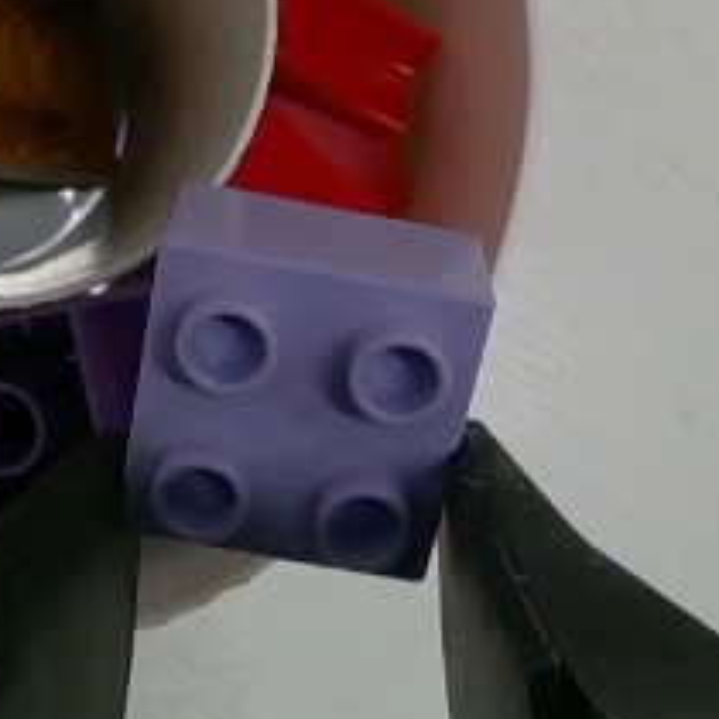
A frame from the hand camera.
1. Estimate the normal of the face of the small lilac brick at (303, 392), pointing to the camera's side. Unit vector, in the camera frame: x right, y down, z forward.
[0.00, 0.29, -0.96]
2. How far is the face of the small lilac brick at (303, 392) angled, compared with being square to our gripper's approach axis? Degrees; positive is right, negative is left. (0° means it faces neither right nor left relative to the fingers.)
-1
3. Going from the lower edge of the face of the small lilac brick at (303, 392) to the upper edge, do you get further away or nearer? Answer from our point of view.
Nearer.
